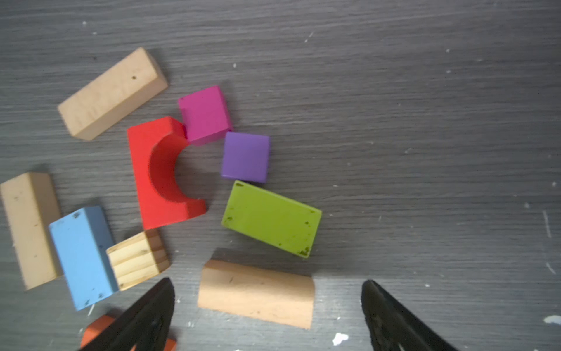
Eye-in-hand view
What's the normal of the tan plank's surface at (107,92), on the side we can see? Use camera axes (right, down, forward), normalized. x=-0.01, y=-0.04, z=-1.00
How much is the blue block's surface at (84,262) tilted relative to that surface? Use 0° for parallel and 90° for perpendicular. 1°.
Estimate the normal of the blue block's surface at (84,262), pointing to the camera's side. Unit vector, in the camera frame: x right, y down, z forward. x=-0.02, y=-0.05, z=-1.00
